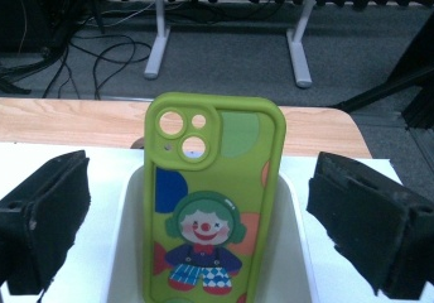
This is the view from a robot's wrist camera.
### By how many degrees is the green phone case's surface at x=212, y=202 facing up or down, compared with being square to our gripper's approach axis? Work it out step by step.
Normal (right, down, forward): [0.08, 0.31, -0.95]
Fingers: [-0.16, -0.31, 0.94]
Result: 0°

